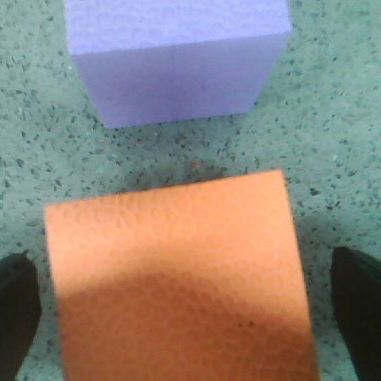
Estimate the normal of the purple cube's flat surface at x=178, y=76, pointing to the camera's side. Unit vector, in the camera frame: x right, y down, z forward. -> [0.14, 0.97, -0.17]
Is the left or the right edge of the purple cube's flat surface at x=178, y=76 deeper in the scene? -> The right edge.
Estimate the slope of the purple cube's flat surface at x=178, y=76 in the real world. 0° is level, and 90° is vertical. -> 89 deg.
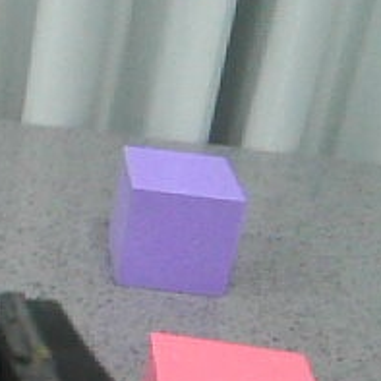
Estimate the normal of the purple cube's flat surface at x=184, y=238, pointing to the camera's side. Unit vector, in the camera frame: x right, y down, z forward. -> [0.15, 0.44, -0.89]
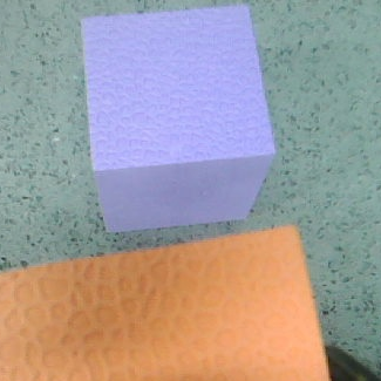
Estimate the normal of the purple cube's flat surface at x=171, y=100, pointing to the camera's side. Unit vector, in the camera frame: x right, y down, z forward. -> [0.05, -0.42, -0.90]
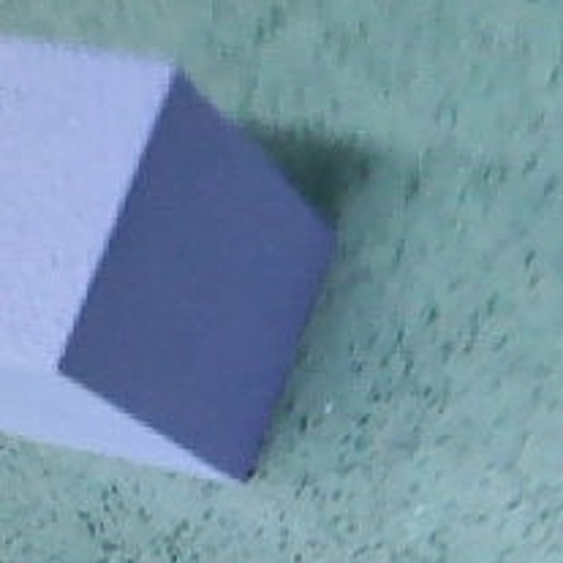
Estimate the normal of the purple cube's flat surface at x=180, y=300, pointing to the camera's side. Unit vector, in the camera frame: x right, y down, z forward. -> [0.83, 0.16, -0.54]
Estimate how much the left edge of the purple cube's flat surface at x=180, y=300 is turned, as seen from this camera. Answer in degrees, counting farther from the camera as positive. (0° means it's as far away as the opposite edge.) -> -54
